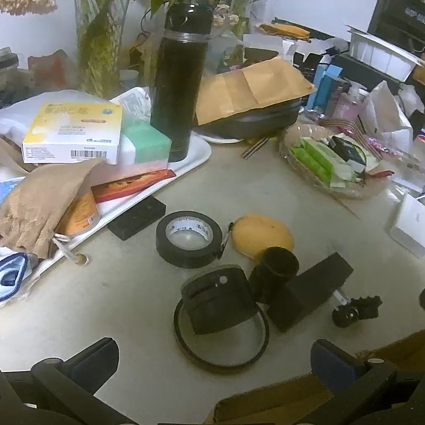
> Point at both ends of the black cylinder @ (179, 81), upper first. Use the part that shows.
(191, 3) and (170, 161)
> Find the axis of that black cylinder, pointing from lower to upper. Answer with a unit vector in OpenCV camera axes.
x=0.16, y=-0.76, z=-0.63
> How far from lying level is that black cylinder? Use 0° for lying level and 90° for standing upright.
89 deg.
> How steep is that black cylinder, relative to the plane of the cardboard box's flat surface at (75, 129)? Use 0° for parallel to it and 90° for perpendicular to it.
79 deg.
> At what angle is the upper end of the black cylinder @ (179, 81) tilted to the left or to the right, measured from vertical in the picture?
7 deg to the right.
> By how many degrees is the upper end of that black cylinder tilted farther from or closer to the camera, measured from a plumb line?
1 deg farther from the camera.
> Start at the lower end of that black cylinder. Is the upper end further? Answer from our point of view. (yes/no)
No.
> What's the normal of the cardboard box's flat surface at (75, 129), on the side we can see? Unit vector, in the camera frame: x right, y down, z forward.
x=0.31, y=-0.66, z=-0.69
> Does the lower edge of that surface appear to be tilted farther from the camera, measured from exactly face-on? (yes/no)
No.
